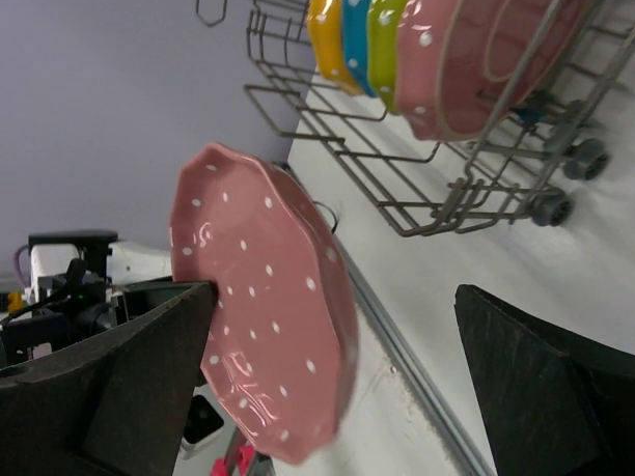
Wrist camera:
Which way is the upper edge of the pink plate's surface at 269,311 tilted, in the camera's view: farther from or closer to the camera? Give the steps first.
Normal (right, down, forward): (-0.75, 0.17, -0.64)
Result: Closer.
